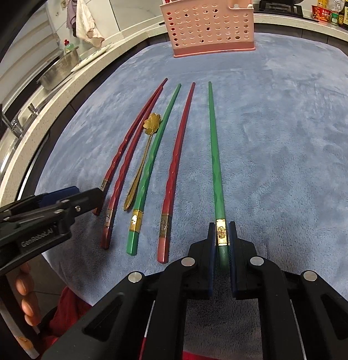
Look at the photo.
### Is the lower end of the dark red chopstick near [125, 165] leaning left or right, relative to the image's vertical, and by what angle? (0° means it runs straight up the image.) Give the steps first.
Ends: lower [104, 249]; upper [162, 86]
Result: left by 20 deg

